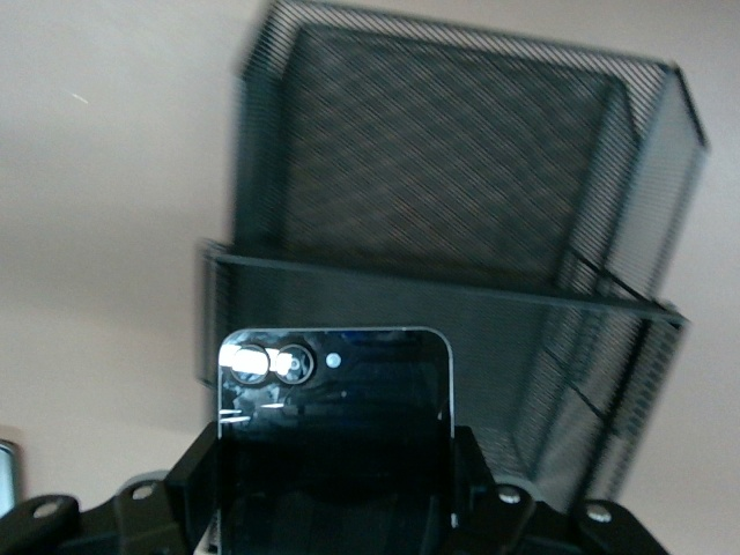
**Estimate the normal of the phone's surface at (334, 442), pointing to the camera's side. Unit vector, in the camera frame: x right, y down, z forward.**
[-0.01, -0.03, -1.00]

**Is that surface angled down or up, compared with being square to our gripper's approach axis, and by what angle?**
up by 8 deg

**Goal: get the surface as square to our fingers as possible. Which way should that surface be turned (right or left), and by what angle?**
turn it right by 1 deg

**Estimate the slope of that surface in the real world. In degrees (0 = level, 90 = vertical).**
20 deg

